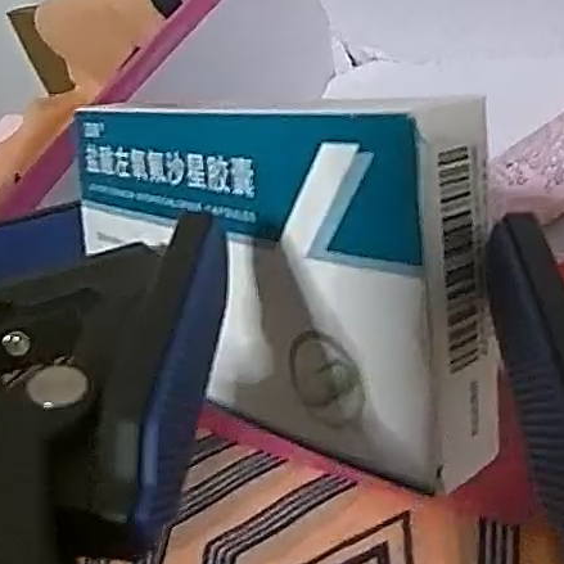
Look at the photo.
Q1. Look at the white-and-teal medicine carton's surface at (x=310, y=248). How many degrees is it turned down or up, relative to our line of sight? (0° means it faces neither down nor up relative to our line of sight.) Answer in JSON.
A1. {"direction": "down", "degrees": 1}

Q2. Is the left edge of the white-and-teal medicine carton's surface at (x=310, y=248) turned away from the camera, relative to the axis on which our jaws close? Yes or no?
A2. Yes

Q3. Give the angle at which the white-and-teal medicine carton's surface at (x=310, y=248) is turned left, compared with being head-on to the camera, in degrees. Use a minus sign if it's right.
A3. 44

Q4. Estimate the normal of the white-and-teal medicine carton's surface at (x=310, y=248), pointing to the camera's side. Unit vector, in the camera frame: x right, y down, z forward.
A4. x=-0.72, y=0.04, z=-0.69

